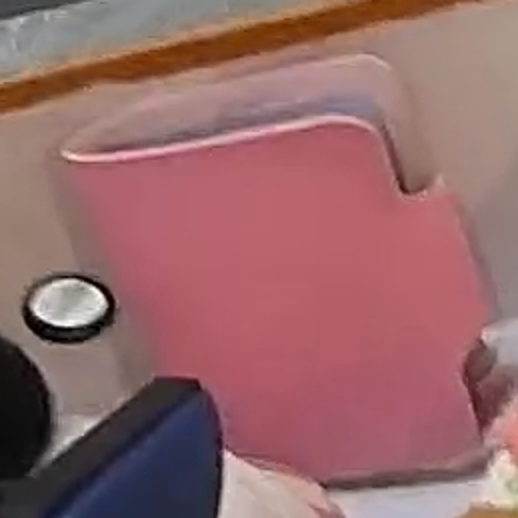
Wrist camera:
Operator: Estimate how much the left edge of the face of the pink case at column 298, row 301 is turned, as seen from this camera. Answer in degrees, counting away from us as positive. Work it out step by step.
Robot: Normal (right, down, forward): (-0.09, 0.59, -0.80)
Result: 5
